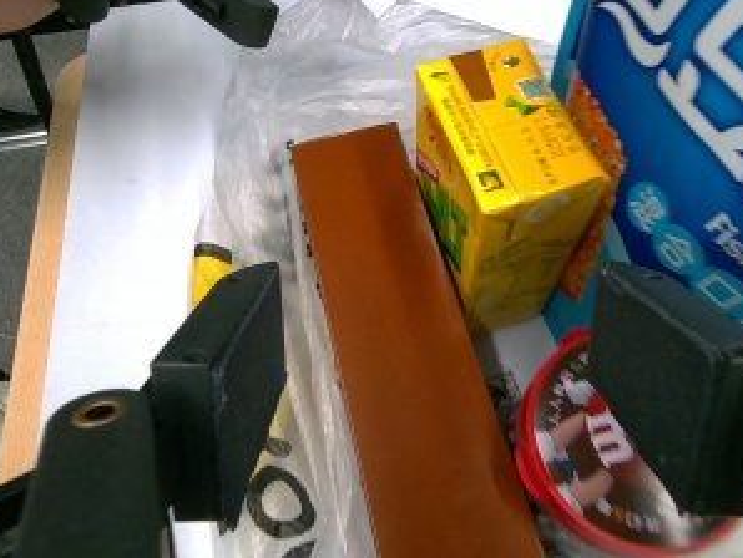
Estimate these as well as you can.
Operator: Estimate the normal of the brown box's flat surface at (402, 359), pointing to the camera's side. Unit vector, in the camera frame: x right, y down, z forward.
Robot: (-0.08, -0.45, -0.89)
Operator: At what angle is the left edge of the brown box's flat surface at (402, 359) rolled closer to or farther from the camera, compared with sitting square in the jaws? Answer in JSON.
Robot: {"direction": "farther", "degrees": 3}
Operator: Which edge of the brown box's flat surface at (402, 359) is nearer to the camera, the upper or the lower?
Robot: Lower
